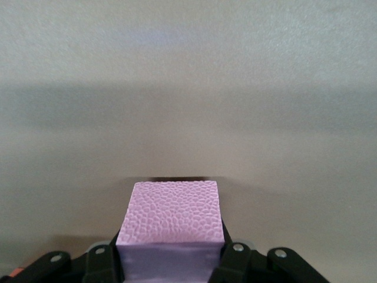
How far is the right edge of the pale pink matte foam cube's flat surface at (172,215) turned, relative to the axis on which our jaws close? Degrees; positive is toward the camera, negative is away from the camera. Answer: 0
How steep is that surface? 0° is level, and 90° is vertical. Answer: 84°
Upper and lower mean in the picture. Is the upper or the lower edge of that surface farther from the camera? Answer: Upper
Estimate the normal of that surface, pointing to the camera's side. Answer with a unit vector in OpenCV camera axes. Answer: [0.00, -0.91, -0.40]
